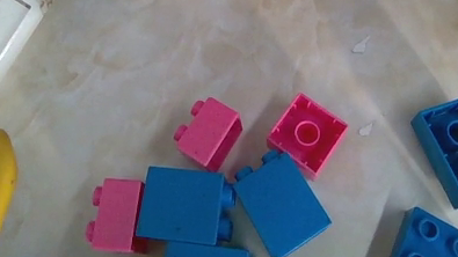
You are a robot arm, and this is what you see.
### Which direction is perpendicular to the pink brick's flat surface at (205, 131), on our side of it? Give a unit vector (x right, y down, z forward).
[-0.11, -0.26, -0.96]

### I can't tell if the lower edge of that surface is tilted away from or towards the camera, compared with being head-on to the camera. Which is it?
towards

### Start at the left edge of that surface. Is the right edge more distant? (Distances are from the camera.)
no

